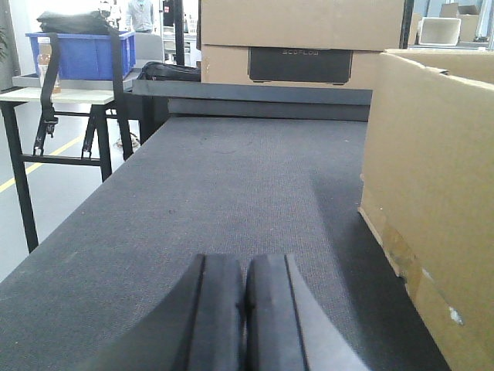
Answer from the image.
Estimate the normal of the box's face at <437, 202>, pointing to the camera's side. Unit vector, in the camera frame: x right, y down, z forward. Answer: (-1.00, 0.01, 0.02)
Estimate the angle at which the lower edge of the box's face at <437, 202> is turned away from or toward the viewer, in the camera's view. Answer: Away by 4 degrees
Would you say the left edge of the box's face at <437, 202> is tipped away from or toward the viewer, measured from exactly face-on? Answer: Away
